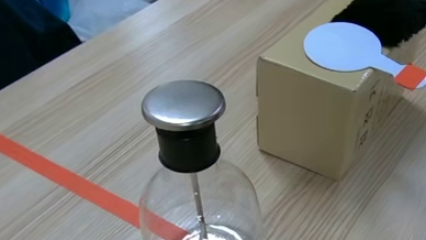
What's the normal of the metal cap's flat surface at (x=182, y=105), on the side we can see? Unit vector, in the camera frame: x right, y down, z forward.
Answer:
[-0.07, -0.79, -0.60]
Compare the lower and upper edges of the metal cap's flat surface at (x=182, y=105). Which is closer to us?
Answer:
lower
